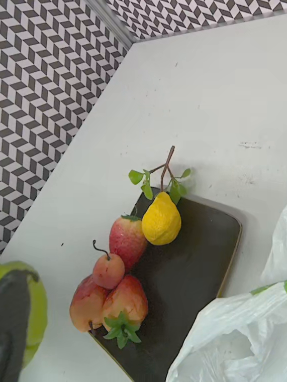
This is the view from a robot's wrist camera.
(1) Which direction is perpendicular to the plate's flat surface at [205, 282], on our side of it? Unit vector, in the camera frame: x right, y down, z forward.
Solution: x=-0.59, y=-0.45, z=-0.67
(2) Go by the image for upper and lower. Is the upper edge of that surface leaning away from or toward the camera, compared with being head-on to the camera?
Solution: away from the camera
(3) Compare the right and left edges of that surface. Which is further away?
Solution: the left edge
